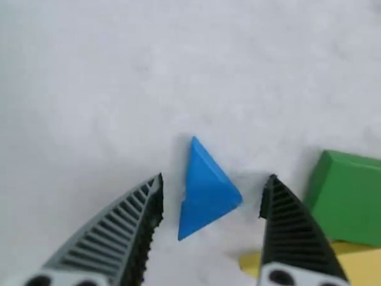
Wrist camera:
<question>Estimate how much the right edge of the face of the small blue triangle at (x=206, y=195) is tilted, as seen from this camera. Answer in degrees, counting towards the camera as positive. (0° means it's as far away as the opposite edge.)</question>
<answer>3</answer>
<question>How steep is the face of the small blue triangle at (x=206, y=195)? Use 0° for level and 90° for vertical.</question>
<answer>3 deg</answer>
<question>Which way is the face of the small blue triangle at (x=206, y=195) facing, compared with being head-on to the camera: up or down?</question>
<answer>down</answer>
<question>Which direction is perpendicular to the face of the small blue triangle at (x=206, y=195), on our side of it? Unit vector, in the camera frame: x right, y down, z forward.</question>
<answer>x=-0.09, y=0.34, z=-0.94</answer>
